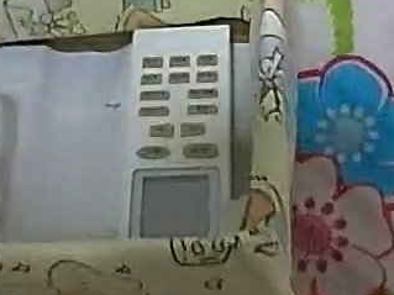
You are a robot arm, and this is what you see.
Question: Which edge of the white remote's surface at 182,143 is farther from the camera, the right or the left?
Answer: The left edge.

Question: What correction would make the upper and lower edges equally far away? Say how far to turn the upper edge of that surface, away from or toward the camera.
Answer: Turn it 29 degrees toward the camera.

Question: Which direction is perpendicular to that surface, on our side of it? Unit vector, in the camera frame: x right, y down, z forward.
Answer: (-0.11, -0.48, -0.87)

